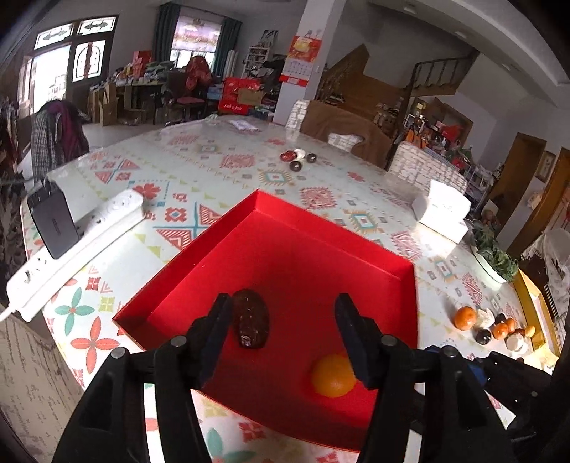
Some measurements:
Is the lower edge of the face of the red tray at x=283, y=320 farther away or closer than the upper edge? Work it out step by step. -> Normal (right, down, forward): [0.25, -0.75, -0.61]
Result: closer
